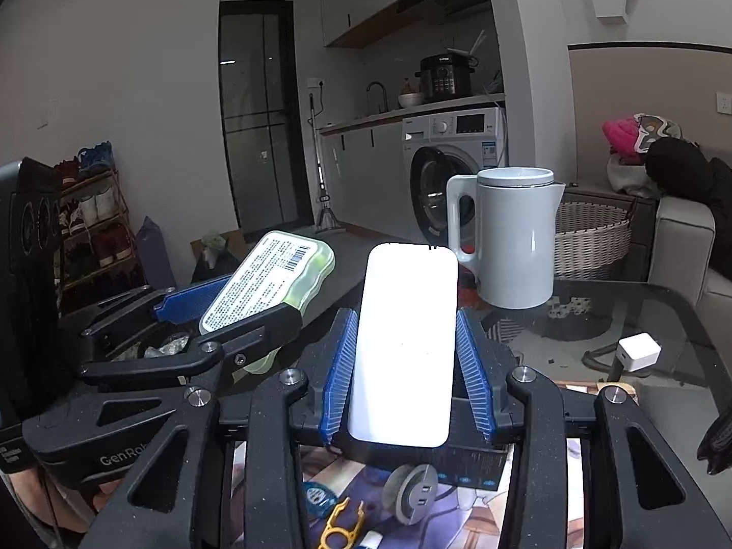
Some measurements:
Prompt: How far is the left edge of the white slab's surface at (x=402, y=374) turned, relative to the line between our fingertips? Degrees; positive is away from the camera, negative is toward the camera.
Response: 0

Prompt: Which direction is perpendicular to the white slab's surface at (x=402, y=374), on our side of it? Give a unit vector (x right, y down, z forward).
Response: (-0.11, -0.41, -0.90)

